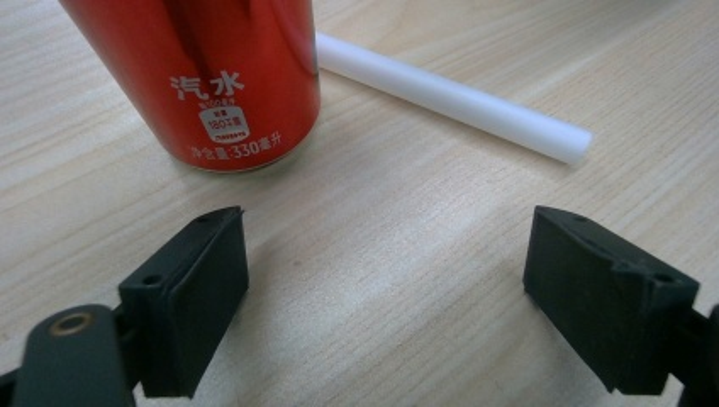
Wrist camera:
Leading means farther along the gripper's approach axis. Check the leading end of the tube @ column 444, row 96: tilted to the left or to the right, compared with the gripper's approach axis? to the left
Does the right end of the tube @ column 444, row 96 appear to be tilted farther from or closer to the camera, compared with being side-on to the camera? closer to the camera
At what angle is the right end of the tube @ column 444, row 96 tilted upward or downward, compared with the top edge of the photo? downward by 21°
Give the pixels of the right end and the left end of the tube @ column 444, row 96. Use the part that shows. column 587, row 150 and column 312, row 47
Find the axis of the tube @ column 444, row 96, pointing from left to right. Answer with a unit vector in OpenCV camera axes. (0.88, 0.41, -0.22)
